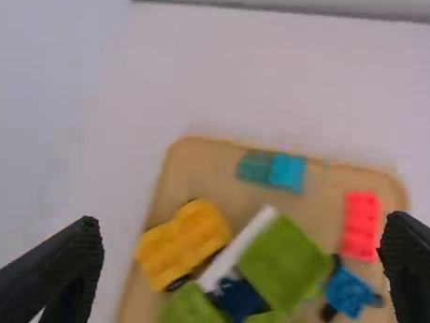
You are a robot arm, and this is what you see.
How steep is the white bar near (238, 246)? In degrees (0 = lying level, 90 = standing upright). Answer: 3 degrees
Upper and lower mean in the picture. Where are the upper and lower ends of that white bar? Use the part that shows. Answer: (273, 207) and (201, 288)
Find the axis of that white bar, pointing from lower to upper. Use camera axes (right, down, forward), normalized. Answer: (0.68, -0.73, -0.03)
